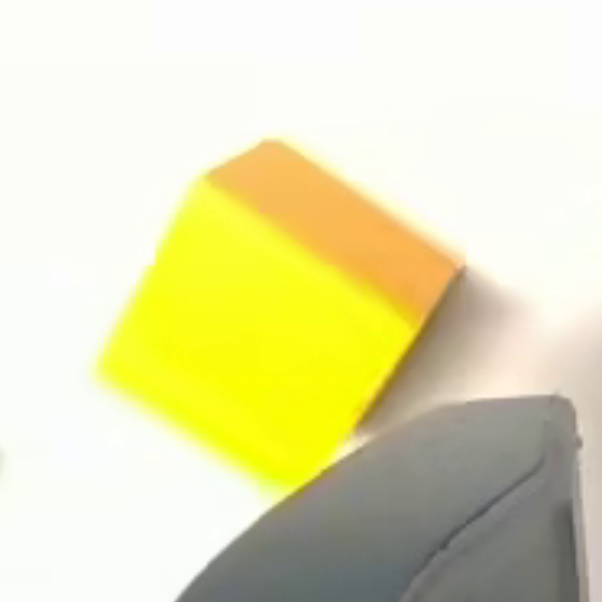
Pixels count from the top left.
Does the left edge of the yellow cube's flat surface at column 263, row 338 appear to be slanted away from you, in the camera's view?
yes
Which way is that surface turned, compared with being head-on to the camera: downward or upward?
downward
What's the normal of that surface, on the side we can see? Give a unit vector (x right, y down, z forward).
x=-0.28, y=0.28, z=-0.92
